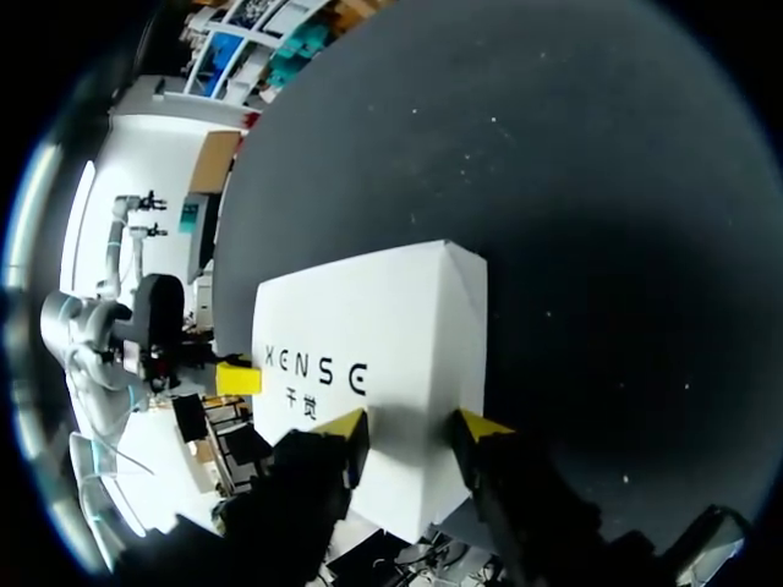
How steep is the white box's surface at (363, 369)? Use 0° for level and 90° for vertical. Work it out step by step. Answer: Normal (right, down, forward): x=-0.64, y=-0.15, z=-0.75
Up: x=-0.65, y=-0.03, z=-0.76
Result: 7 degrees.
